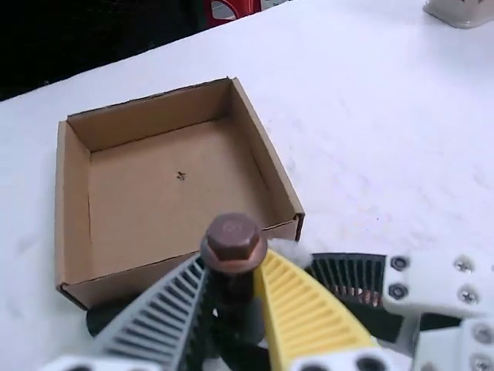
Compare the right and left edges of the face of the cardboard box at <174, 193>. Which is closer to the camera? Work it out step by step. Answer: Normal (right, down, forward): (-0.09, -0.59, -0.81)
Result: Right
